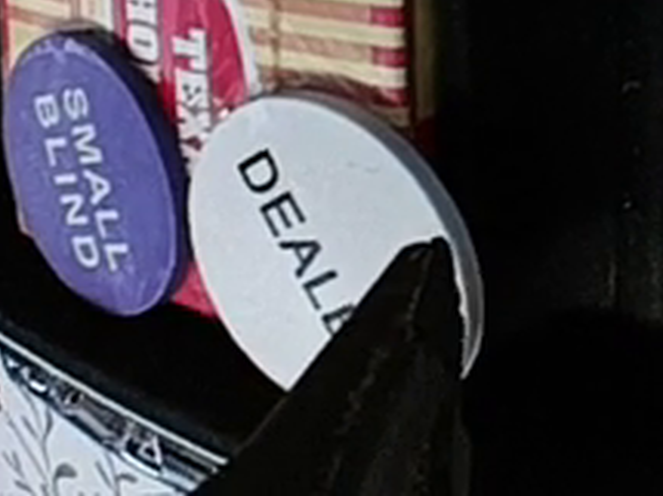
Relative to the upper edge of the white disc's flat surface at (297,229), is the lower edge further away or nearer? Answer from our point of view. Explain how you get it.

Normal (right, down, forward): [-0.61, 0.34, -0.71]
Result: Further away

